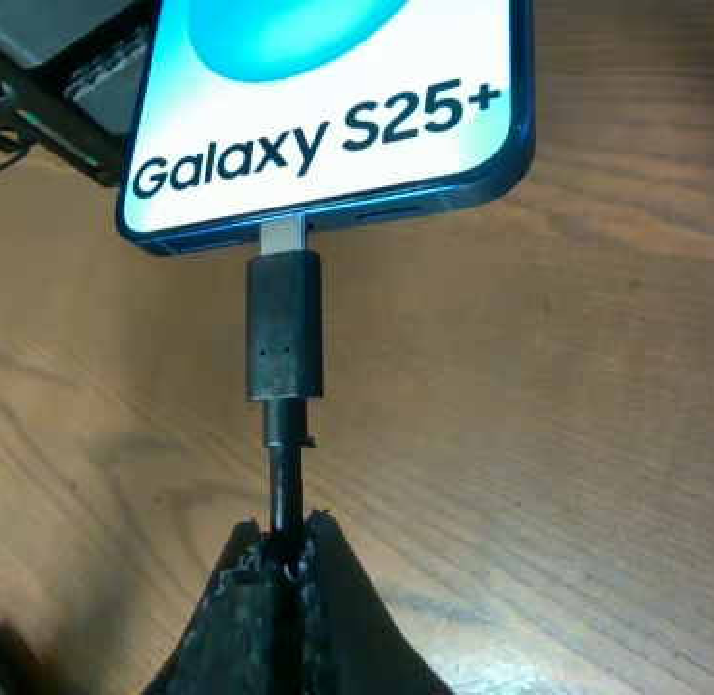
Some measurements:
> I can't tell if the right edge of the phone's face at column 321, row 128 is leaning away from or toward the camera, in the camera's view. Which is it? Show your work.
Normal (right, down, forward): (-0.33, -0.24, -0.91)
Result: toward
